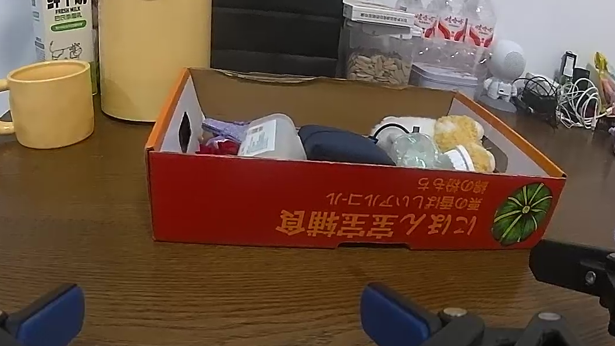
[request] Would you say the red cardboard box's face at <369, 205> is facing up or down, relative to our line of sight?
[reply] Down
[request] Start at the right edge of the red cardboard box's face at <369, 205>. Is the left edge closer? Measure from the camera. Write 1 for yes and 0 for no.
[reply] 1
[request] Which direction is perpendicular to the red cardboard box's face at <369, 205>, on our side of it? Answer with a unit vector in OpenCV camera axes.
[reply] (0.13, 0.50, -0.85)
